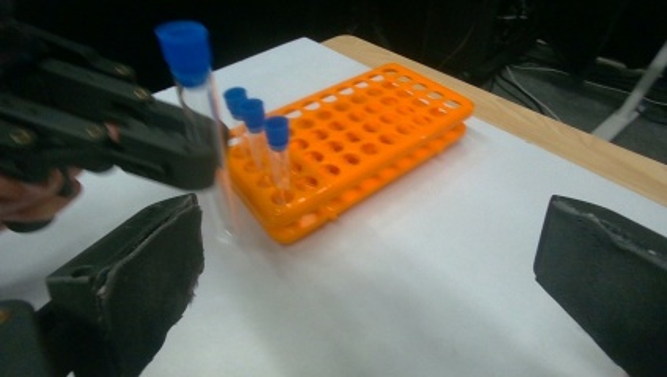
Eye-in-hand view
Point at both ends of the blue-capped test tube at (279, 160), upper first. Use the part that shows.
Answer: (275, 116) and (283, 203)
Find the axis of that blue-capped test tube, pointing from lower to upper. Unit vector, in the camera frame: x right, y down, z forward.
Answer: x=0.04, y=-0.66, z=-0.75
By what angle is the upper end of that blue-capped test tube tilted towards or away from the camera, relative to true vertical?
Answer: Towards by 3°.
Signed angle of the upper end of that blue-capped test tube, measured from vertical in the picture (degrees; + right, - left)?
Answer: -6
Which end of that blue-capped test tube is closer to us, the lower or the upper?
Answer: Upper.
